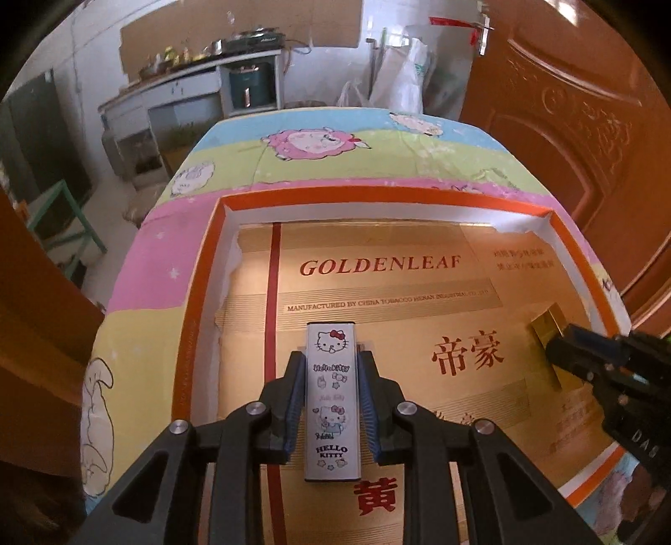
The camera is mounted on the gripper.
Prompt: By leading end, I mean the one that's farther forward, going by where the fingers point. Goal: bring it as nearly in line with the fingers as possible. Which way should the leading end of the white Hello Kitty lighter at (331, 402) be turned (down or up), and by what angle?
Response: Turn it down by 47 degrees.

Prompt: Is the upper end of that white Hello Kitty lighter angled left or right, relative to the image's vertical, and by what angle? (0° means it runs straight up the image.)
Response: Left by 1 degree.

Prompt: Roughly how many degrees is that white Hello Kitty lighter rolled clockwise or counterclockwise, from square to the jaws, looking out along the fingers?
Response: Counterclockwise by 1 degree.

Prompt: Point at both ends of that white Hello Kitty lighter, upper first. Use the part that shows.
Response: (330, 321) and (333, 482)

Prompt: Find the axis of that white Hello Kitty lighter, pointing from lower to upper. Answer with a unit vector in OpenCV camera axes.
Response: [-0.02, -0.84, 0.54]

